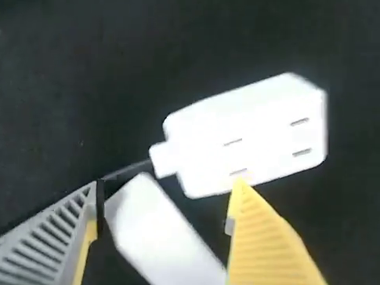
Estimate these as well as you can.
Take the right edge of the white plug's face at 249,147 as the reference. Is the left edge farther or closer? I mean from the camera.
Closer
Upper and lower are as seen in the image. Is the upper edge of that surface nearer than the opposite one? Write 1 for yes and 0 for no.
1
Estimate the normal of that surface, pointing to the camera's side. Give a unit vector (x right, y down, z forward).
x=0.14, y=0.41, z=-0.90
